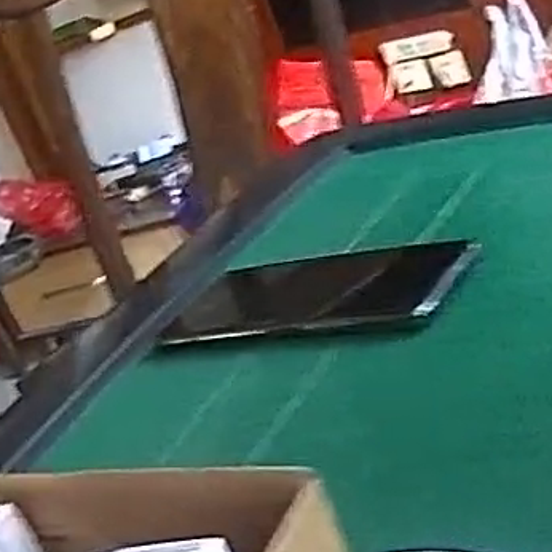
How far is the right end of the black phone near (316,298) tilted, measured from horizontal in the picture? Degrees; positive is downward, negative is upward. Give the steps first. Ends: right (479,276); left (154,325)
Result: -8
